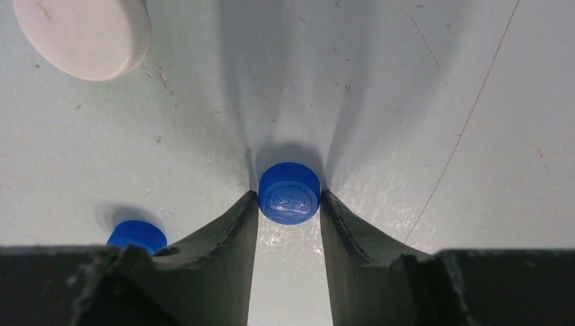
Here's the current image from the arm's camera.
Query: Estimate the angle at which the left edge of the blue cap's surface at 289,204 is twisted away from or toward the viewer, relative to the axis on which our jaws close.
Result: 2 degrees toward the viewer.
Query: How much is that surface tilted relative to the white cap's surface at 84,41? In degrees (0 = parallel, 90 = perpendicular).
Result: 5 degrees.
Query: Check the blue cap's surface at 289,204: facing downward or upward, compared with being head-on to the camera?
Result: Downward.
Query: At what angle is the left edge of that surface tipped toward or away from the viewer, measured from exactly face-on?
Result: 1 degree toward the viewer.
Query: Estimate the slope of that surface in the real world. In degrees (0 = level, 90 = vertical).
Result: 6 degrees.
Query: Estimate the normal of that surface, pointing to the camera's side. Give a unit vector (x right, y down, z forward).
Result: [0.02, 0.47, -0.88]
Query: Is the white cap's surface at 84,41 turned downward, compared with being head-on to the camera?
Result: Yes.
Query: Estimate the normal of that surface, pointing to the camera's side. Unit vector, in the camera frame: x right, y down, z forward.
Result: [-0.02, 0.55, -0.84]
